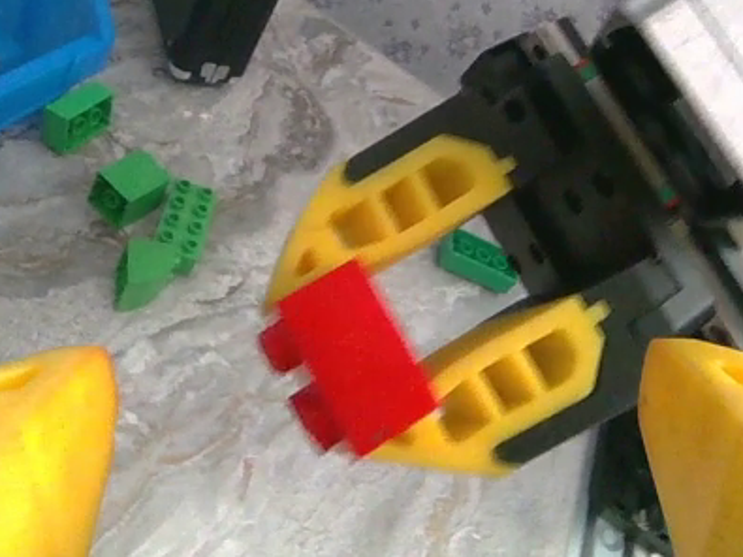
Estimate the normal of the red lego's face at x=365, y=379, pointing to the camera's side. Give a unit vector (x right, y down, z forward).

[0.13, 0.09, -0.99]

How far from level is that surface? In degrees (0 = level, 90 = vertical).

46 deg

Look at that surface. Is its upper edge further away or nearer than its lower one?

Nearer

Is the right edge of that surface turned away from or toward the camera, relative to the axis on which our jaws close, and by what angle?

Away by 8 deg

